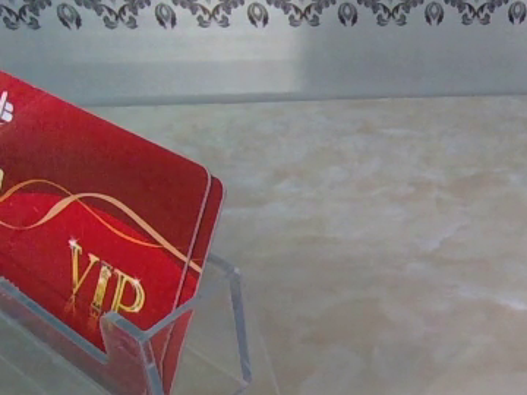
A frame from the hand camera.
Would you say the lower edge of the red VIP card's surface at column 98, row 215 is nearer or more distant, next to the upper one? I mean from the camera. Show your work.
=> Normal (right, down, forward): [-0.68, -0.18, -0.71]
Result: Nearer.
